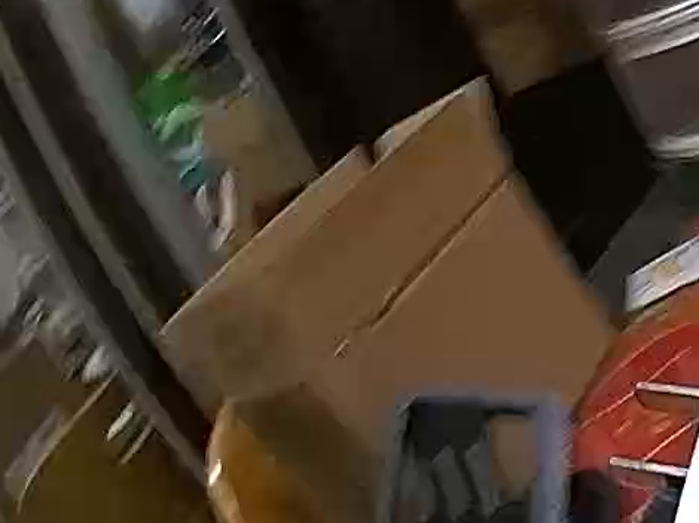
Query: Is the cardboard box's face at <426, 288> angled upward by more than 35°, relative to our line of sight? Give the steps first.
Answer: Normal (right, down, forward): [0.59, -0.21, -0.78]
Result: No.
